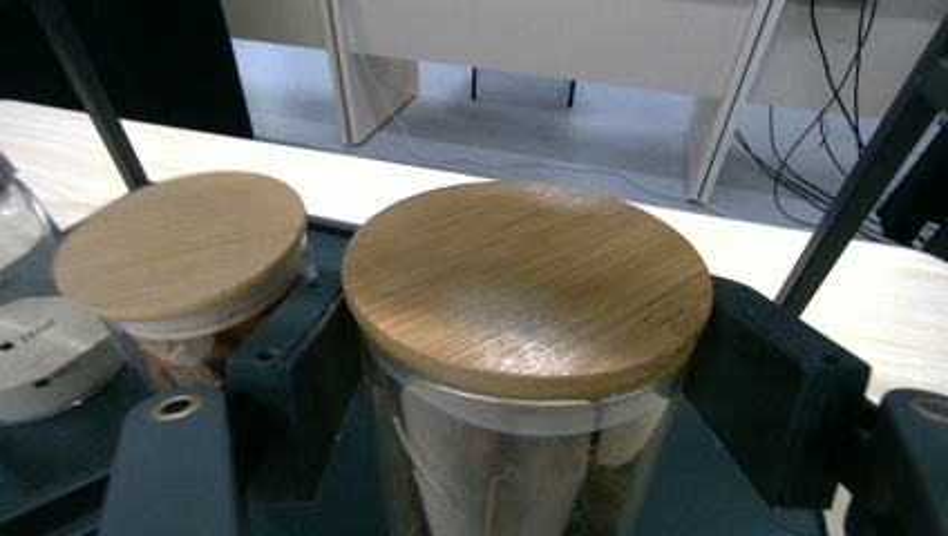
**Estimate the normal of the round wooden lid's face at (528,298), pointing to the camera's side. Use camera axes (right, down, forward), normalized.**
x=0.02, y=-0.79, z=-0.61

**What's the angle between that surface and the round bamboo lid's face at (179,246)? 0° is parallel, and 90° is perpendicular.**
4 deg

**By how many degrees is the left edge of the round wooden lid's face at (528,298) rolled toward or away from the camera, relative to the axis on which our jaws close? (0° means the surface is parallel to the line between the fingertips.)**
1 deg toward

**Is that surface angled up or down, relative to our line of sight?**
Up

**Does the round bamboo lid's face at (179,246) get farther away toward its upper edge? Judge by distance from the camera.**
Yes

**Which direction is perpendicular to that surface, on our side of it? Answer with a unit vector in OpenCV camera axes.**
x=0.02, y=-0.74, z=-0.67

